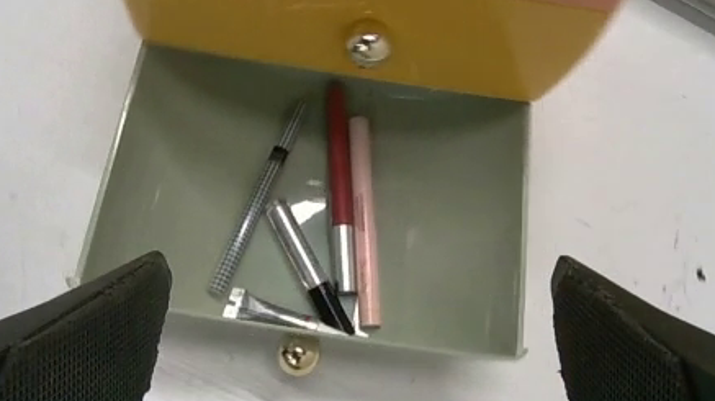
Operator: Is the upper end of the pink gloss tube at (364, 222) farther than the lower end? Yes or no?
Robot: Yes.
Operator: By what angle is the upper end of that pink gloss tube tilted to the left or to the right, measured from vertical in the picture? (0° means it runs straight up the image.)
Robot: 4 degrees to the left.
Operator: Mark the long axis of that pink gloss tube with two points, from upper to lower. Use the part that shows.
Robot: (358, 116) and (371, 328)
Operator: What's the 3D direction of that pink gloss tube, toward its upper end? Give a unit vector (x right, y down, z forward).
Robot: (-0.06, -0.95, 0.30)
